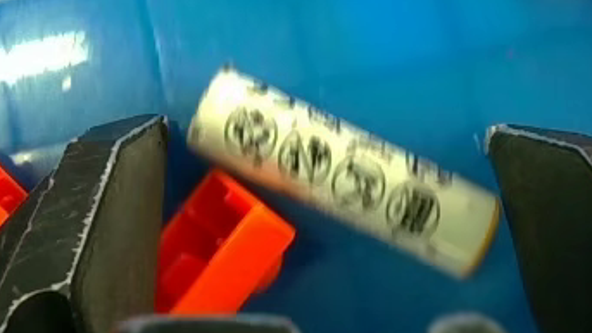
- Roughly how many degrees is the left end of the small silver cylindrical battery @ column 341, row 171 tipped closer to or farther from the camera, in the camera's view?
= 0°.
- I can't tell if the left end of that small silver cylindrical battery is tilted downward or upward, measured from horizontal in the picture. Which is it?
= Upward.
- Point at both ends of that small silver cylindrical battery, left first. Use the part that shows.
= column 200, row 101 and column 488, row 244
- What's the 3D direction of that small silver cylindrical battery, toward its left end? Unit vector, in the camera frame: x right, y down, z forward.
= x=-0.89, y=-0.45, z=0.06
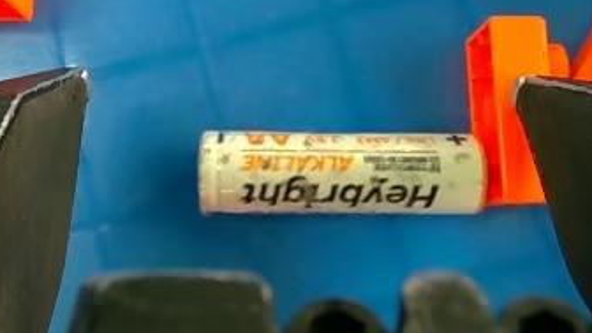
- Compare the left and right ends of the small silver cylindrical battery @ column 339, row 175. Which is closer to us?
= The left end.
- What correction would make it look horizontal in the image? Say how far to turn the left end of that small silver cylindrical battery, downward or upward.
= Turn it downward by 1°.
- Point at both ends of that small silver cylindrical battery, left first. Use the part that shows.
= column 199, row 172 and column 485, row 178
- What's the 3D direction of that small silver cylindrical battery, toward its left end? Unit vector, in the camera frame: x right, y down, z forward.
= x=-0.99, y=-0.02, z=-0.10
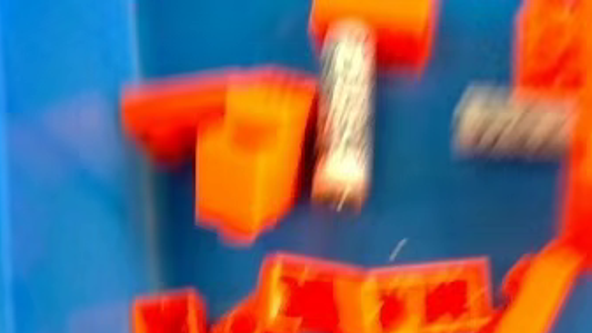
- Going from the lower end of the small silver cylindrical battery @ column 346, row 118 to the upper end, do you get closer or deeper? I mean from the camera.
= Deeper.
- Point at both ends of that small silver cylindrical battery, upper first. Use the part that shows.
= column 354, row 20 and column 340, row 208
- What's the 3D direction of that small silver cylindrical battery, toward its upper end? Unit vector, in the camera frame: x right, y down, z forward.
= x=0.11, y=-0.84, z=0.53
